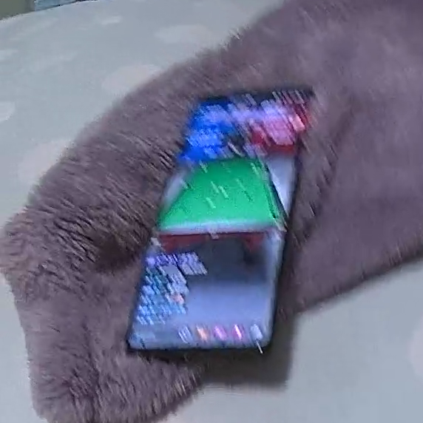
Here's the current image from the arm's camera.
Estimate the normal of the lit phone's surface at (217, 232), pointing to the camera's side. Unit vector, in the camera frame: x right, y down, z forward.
[-0.21, -0.60, -0.77]

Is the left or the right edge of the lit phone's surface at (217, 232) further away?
Left.

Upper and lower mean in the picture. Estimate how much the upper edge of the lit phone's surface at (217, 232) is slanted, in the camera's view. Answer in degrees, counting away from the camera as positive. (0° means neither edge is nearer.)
36

